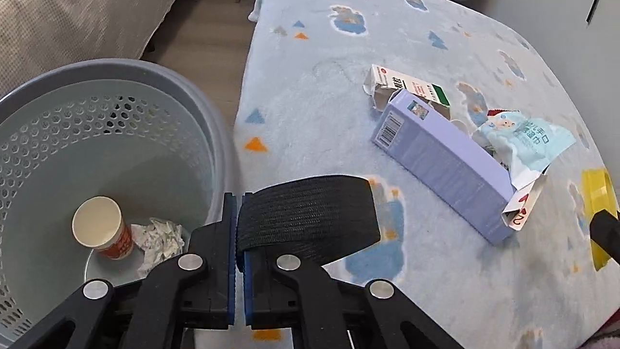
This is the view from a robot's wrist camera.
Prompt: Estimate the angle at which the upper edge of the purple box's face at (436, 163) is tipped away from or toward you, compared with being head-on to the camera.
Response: 36 deg toward

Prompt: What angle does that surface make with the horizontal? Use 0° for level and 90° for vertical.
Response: 88 deg

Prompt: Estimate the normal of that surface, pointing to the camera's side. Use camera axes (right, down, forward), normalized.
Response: (-0.60, 0.56, -0.56)

